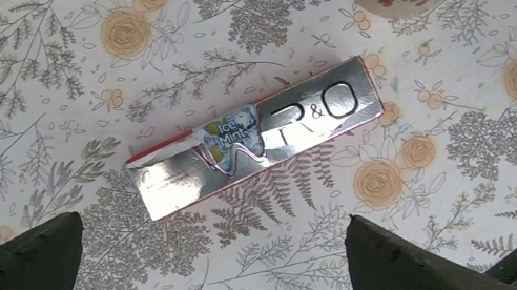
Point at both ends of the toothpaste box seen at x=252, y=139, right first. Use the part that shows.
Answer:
x=372, y=82 and x=138, y=193
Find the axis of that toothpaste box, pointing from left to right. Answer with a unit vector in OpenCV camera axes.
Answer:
x=0.90, y=-0.43, z=0.07
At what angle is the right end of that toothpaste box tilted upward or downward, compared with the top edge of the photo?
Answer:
26 degrees upward
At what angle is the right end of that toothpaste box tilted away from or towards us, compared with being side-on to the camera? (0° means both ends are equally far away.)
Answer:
4 degrees away from us
